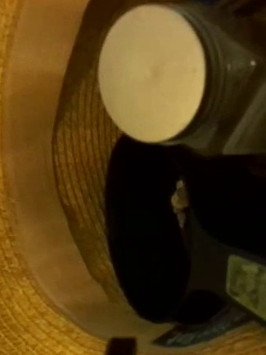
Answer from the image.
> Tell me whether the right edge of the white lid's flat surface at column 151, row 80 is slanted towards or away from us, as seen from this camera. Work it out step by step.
Normal (right, down, forward): x=-0.57, y=0.08, z=-0.82
Result: towards
